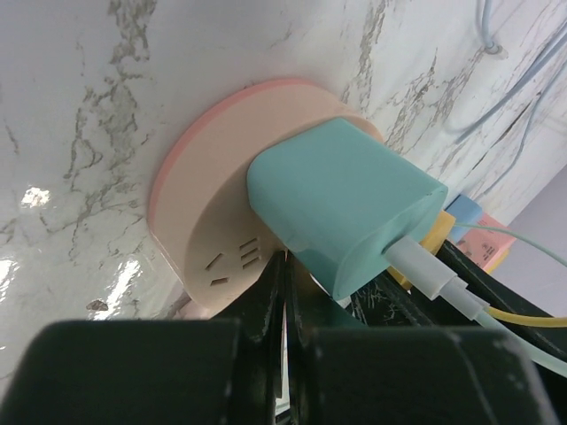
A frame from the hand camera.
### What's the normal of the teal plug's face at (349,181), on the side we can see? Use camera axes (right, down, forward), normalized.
[-0.05, -0.61, -0.79]

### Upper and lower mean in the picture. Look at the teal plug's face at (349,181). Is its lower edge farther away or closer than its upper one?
Closer.

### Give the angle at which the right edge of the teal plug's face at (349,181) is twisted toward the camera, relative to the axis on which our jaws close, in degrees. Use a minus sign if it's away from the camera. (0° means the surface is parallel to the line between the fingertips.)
2

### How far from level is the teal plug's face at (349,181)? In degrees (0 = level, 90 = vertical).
88°.

